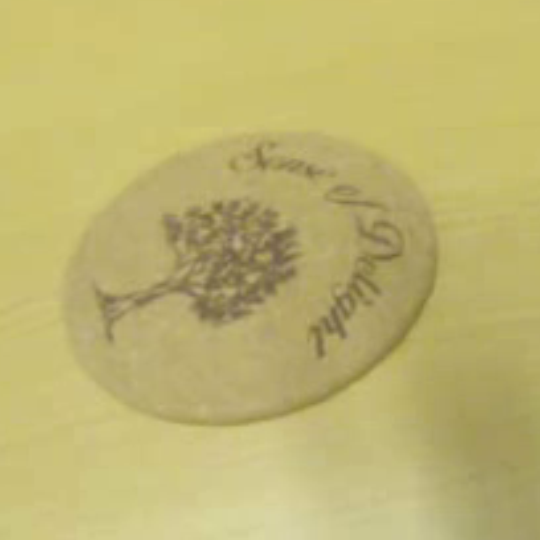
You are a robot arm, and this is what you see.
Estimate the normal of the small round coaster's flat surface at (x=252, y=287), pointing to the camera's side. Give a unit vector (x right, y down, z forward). x=-0.21, y=-0.56, z=-0.80
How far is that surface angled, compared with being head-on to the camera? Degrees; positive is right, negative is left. -16
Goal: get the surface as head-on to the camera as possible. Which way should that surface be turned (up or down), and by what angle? Turn it 34° down
